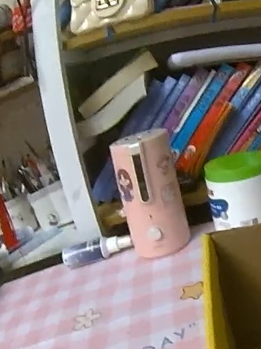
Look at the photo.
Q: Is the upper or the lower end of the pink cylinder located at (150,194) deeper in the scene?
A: lower
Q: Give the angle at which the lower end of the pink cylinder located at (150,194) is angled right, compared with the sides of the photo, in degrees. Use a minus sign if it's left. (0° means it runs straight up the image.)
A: 14
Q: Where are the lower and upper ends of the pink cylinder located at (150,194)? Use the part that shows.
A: (167,256) and (137,132)
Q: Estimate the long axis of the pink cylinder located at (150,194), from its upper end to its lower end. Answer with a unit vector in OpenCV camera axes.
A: x=0.27, y=0.94, z=0.20
